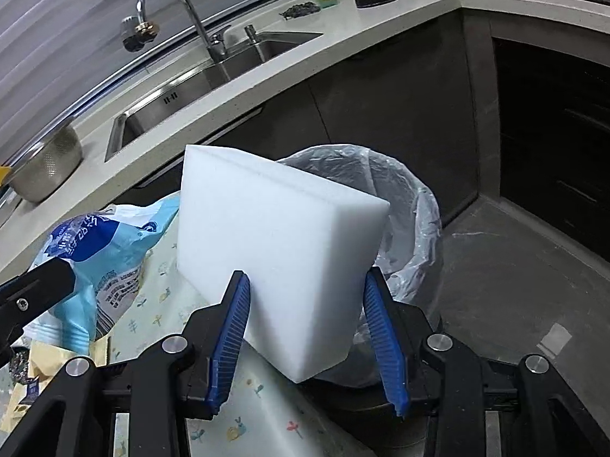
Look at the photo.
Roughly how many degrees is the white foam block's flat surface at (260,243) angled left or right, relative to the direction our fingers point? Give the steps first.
Normal (right, down, forward): (-0.69, 0.06, -0.72)
Fingers: (0.00, -0.34, 0.94)
Result: Left by 44°.
